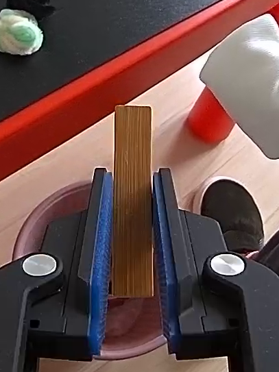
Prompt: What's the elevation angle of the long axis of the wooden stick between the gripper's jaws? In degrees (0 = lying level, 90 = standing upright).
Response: 7°.

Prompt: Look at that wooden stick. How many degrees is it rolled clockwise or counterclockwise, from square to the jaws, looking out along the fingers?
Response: Counterclockwise by 1°.

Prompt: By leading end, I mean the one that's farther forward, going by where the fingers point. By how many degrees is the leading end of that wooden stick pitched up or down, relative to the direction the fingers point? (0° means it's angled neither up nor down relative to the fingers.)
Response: Up by 46°.

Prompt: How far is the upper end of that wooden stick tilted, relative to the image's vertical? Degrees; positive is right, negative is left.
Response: -1

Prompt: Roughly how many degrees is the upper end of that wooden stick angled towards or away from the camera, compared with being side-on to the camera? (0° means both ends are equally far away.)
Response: Away by 12°.

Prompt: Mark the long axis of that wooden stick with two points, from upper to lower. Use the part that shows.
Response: (131, 105) and (133, 297)

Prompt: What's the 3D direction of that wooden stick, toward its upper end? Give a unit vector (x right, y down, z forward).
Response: x=-0.02, y=-0.97, z=0.24

